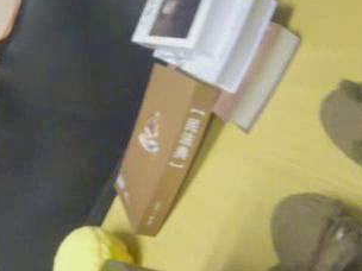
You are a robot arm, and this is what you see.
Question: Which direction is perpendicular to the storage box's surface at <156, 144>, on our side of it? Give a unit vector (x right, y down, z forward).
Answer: [-0.86, -0.22, -0.45]

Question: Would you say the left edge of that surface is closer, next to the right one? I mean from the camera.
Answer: No

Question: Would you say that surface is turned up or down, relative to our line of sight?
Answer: Up

